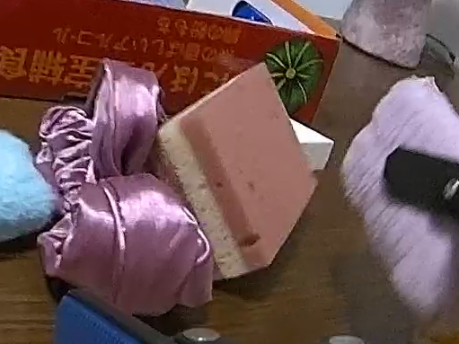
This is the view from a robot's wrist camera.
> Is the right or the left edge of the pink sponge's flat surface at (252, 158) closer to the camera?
left
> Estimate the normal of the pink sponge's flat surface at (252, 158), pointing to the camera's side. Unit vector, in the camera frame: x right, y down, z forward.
[0.77, -0.35, -0.53]
